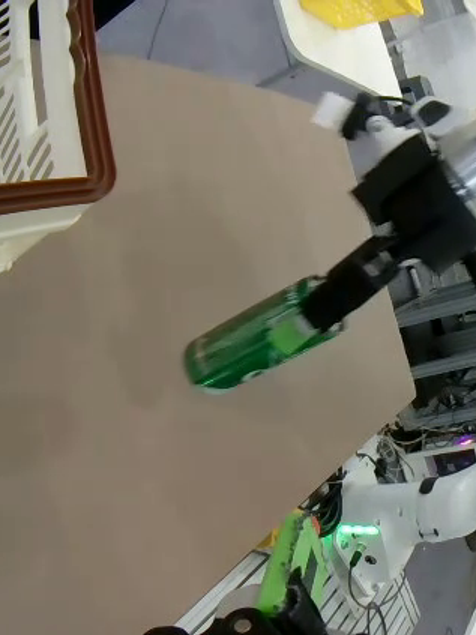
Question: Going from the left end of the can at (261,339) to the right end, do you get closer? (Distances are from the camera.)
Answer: Yep.

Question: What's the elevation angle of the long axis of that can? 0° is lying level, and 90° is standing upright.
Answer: 81°.

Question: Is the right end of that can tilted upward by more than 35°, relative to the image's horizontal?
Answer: Nope.

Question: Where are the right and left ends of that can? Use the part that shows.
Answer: (334,304) and (188,377)

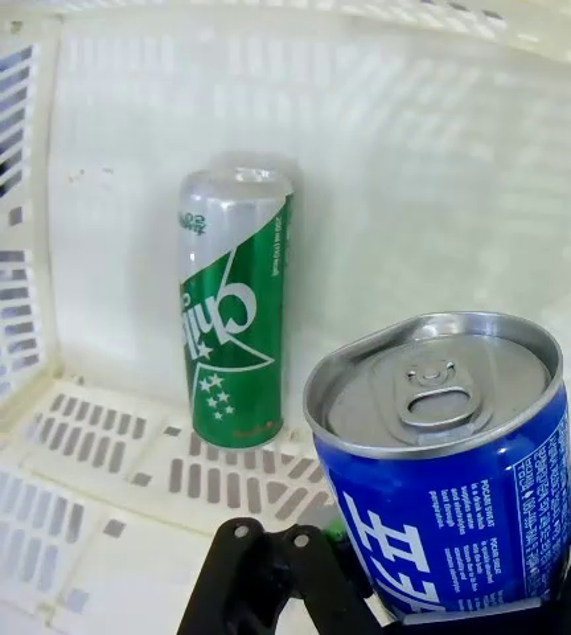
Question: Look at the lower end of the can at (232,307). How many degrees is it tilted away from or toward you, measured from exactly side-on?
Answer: 25° away from me.

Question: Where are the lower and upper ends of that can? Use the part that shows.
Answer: (240,448) and (234,167)

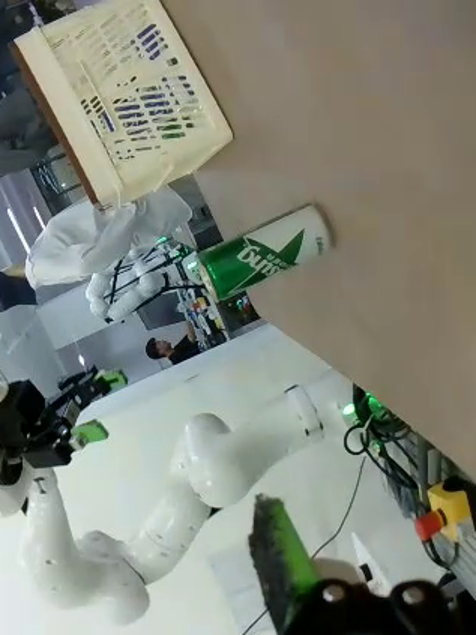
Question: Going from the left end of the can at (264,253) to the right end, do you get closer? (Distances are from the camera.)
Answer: Nope.

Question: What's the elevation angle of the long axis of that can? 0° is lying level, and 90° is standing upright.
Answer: 87°.

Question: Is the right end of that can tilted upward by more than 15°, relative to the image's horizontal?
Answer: Yep.

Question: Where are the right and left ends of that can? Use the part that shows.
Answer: (326,225) and (203,281)

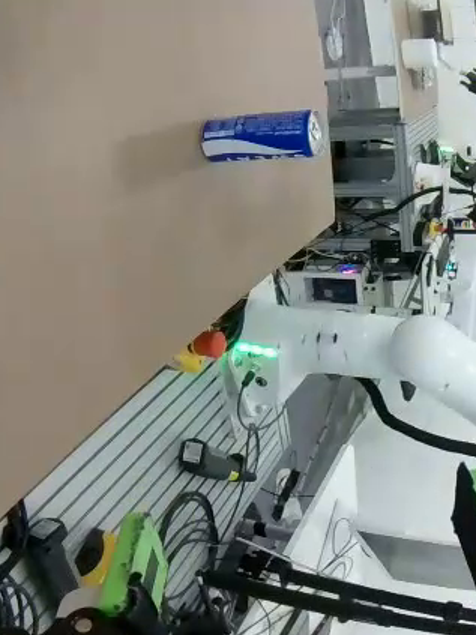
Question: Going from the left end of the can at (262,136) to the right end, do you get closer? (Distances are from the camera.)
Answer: Yep.

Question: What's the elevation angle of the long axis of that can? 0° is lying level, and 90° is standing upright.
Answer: 87°.

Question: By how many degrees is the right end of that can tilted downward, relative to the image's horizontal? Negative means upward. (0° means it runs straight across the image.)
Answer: -6

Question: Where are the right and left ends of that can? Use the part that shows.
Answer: (324,131) and (201,143)

